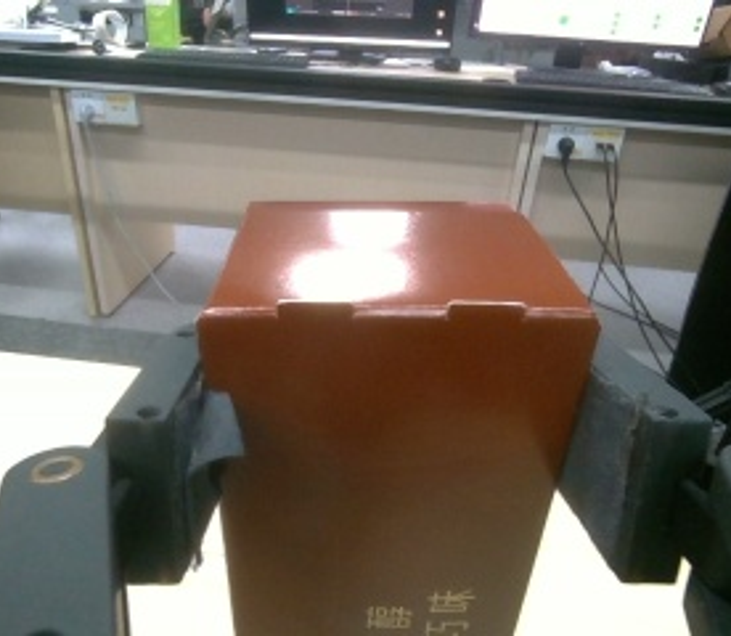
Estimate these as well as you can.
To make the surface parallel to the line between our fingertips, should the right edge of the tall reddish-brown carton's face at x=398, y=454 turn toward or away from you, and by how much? turn it toward me by 3 degrees
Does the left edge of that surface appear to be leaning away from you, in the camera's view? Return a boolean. false
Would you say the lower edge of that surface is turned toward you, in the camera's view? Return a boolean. false
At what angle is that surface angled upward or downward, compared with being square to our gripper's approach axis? down by 6 degrees
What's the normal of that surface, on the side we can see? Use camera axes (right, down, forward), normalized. x=0.11, y=0.38, z=-0.92
